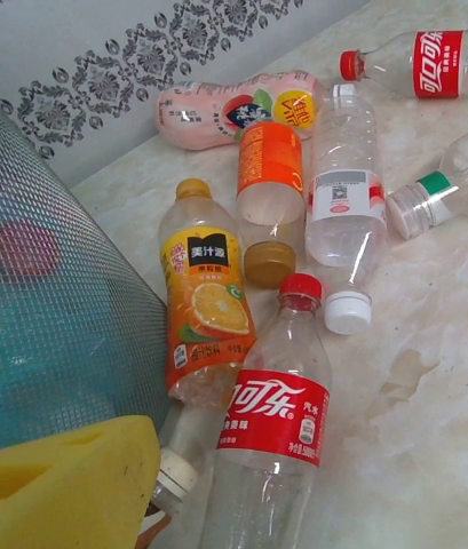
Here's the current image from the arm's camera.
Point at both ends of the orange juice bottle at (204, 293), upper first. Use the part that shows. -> (194, 178) and (214, 409)
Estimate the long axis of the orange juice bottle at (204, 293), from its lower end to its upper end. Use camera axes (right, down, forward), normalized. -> x=-0.10, y=-0.76, z=0.64
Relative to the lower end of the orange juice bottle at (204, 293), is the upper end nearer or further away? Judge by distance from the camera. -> Further away
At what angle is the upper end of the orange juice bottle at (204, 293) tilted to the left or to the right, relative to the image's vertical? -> 5 degrees left
